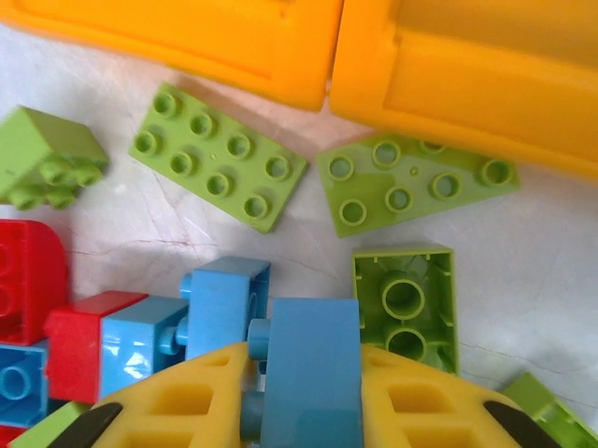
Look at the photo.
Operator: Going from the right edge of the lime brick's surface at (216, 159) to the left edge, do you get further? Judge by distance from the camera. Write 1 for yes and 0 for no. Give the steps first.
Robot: Normal (right, down, forward): [-0.14, 0.06, -0.99]
Result: 1
